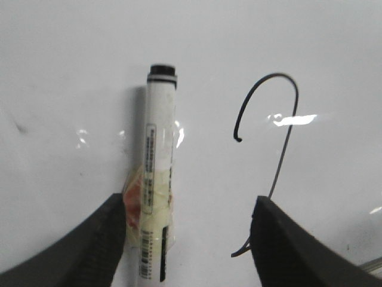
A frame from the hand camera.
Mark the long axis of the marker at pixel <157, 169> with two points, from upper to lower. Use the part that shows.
<162, 64> and <150, 286>
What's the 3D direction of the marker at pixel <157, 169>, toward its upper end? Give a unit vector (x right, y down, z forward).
[0.07, -0.98, -0.16]
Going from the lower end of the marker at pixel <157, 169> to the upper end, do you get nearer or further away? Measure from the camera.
Nearer
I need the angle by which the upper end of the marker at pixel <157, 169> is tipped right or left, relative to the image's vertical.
3 degrees right
